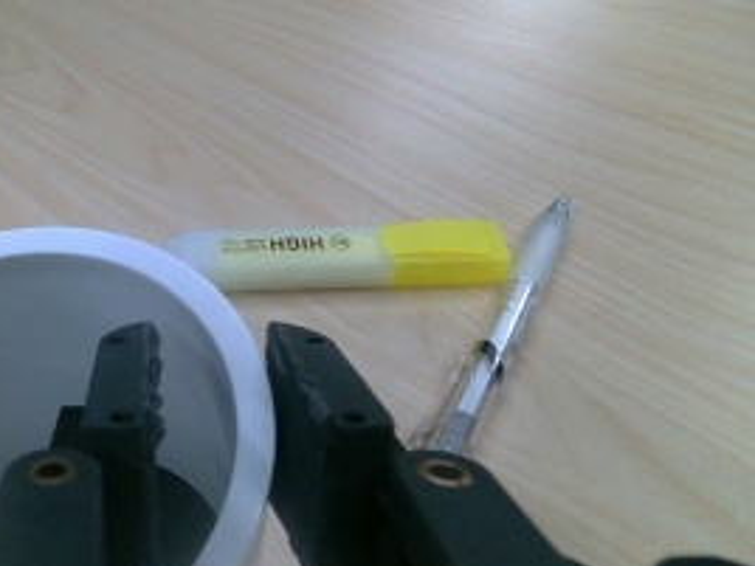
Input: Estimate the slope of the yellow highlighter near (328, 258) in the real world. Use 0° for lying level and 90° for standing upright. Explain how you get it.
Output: Ends: left (168, 262); right (511, 253)
Axis, right to left (right, down, forward): x=-0.97, y=0.01, z=-0.22
Up: x=0.15, y=-0.67, z=-0.73
Result: 1 degree
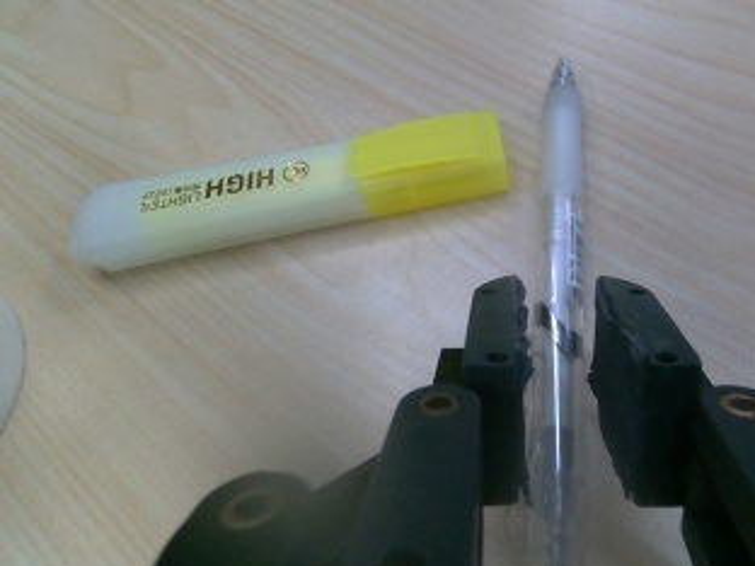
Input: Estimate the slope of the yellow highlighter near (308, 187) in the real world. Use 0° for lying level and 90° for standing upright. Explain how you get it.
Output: Ends: left (65, 242); right (502, 144)
Axis, right to left (right, down, forward): x=-0.95, y=0.22, z=0.23
Up: x=-0.31, y=-0.46, z=-0.83
Result: 0 degrees
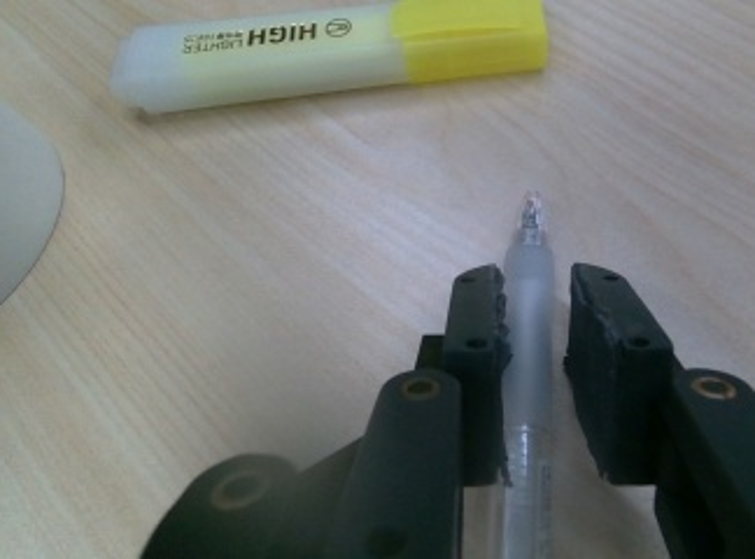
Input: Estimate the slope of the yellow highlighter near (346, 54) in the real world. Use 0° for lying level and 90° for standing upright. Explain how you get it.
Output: Ends: right (548, 42); left (105, 70)
Axis, left to right (right, down, forward): x=0.97, y=-0.06, z=-0.22
Up: x=-0.25, y=-0.40, z=-0.88
Result: 1 degree
